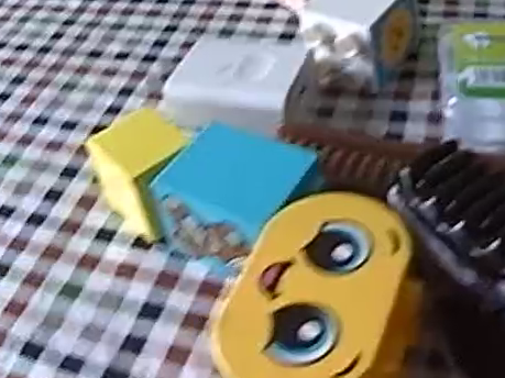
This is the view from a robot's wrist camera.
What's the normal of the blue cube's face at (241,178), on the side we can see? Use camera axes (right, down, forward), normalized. x=-0.13, y=-0.67, z=-0.73
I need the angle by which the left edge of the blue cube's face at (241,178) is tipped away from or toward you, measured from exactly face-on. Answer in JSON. {"direction": "away", "degrees": 11}
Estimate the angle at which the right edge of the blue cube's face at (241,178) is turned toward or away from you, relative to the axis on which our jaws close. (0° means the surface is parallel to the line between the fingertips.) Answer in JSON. {"direction": "toward", "degrees": 9}
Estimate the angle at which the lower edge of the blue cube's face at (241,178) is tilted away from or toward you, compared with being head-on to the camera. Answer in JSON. {"direction": "toward", "degrees": 44}
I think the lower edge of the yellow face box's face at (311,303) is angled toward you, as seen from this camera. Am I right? Yes.
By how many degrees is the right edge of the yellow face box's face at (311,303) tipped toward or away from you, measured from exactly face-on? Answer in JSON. {"direction": "toward", "degrees": 4}
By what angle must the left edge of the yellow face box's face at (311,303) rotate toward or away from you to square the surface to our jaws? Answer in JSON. {"turn": "toward", "degrees": 8}
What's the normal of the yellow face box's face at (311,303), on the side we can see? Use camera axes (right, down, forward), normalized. x=-0.12, y=-0.68, z=-0.72
